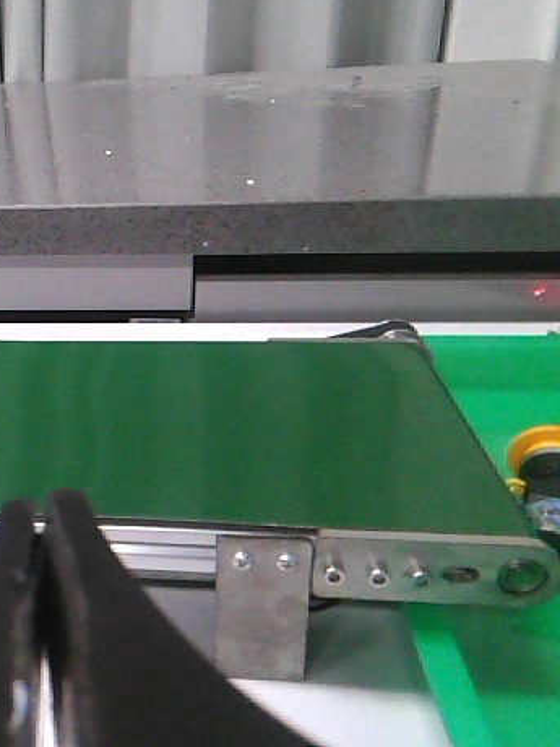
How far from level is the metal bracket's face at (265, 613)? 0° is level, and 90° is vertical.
89°

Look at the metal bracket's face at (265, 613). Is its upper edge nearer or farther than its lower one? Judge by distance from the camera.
nearer

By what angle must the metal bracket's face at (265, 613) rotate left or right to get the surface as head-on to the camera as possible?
turn it 6° left

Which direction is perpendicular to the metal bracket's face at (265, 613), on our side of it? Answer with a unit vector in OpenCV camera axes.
x=0.11, y=0.49, z=-0.87

